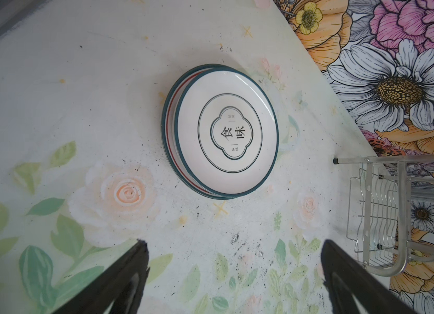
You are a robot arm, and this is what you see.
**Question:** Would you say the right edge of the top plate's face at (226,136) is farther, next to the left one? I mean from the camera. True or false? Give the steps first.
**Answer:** Normal (right, down, forward): [0.45, -0.04, -0.89]
Result: true

